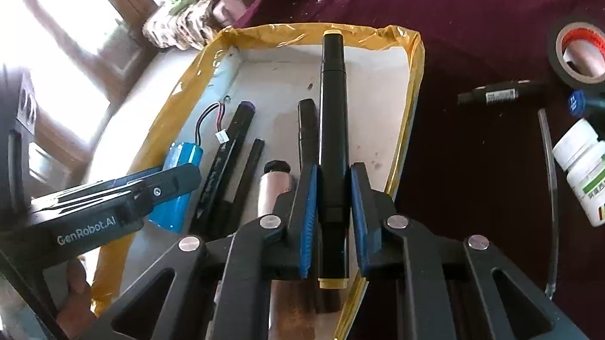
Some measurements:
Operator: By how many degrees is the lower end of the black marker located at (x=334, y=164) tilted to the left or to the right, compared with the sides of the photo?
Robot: 0°.
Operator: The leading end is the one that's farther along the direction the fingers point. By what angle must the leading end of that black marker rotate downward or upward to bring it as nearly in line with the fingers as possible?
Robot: Turn it downward by 40°.
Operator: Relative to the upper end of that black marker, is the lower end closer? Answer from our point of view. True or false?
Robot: True.
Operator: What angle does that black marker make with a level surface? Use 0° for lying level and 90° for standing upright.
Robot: 1°.
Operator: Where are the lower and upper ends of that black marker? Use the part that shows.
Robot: (x=334, y=294) and (x=333, y=32)
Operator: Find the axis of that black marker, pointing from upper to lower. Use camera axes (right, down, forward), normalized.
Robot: [-0.05, 0.94, -0.35]
